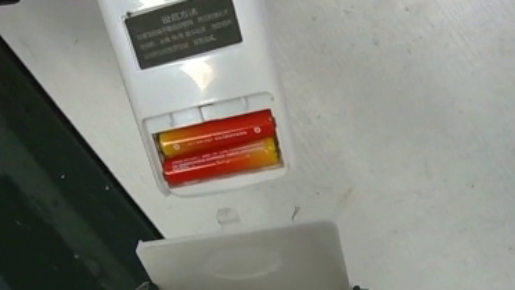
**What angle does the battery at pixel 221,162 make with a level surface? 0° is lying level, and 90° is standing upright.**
4 degrees

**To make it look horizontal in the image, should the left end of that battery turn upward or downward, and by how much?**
turn it upward by 13 degrees

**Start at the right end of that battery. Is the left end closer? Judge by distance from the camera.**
no

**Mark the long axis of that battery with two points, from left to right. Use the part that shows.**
164,175 and 278,149

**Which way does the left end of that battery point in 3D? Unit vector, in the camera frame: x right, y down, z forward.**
(-0.96, 0.22, 0.17)

